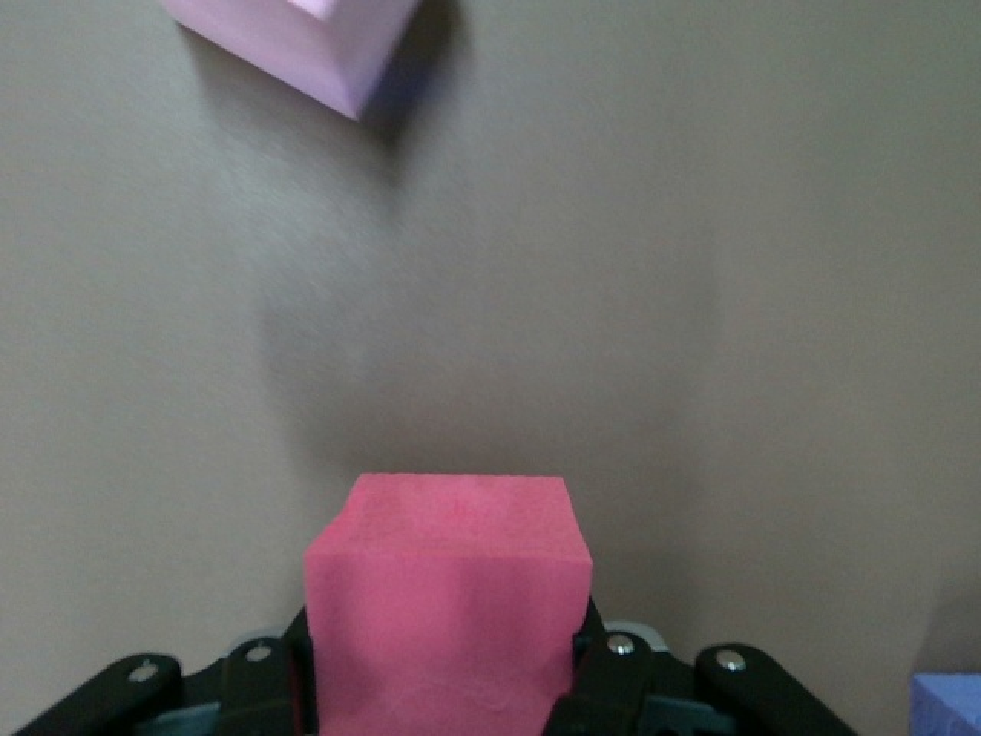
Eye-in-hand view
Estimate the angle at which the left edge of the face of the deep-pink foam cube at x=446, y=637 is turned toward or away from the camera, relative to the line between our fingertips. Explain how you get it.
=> Normal (right, down, forward): (0.03, 0.08, -1.00)
Line between the fingertips: (1.00, -0.01, 0.00)
Result: 1° toward.
